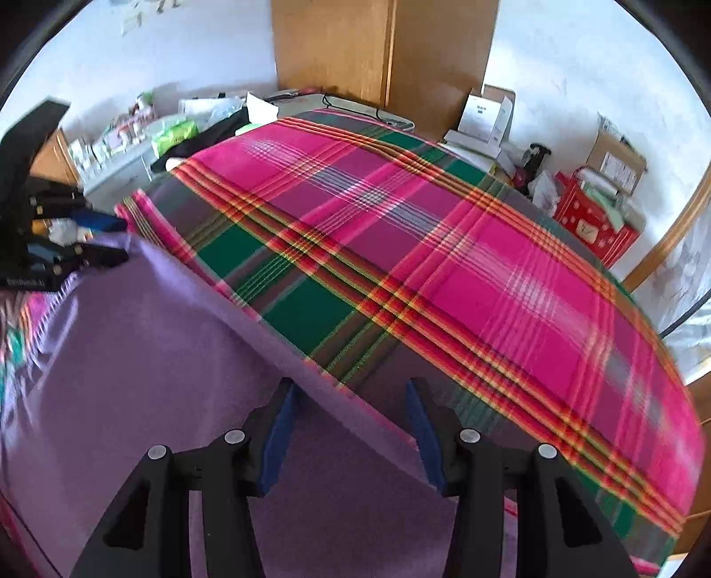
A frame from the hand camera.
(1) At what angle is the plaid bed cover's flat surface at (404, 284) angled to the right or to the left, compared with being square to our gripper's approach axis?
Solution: 1° right.
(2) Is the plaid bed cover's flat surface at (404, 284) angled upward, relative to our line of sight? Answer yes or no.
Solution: Yes.
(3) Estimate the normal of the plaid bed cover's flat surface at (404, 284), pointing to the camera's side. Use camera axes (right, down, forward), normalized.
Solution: x=0.03, y=-0.55, z=-0.84
